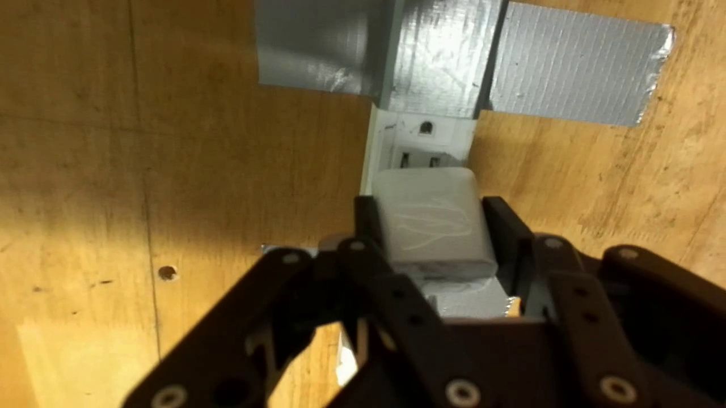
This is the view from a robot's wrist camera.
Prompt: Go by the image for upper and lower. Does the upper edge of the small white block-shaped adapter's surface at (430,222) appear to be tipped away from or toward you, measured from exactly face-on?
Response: away from me

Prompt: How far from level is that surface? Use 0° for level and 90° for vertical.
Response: 64 deg

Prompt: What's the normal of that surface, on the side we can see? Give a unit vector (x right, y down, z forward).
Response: [-0.04, -0.61, -0.79]

